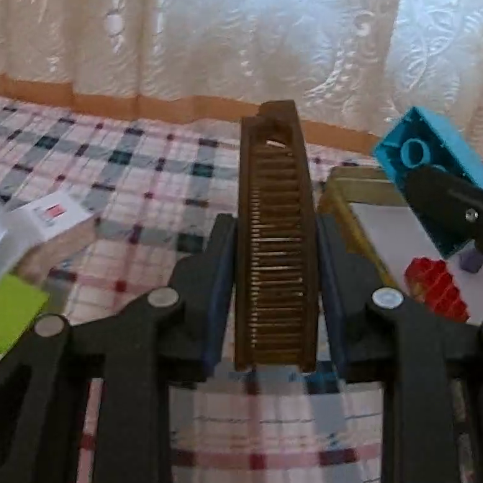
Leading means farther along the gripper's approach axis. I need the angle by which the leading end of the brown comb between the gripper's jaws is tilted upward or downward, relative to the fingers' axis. 35° up.
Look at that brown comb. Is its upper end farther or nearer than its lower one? Farther.
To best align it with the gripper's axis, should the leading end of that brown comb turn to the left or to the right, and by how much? Turn it 2° right.
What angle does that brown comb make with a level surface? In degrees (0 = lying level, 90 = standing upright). 24°.
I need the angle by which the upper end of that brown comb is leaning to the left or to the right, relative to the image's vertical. 2° left.
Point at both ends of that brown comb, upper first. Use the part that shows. [271, 101] and [282, 373]
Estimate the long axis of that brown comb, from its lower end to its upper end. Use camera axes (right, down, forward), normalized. x=0.01, y=-0.92, z=0.39
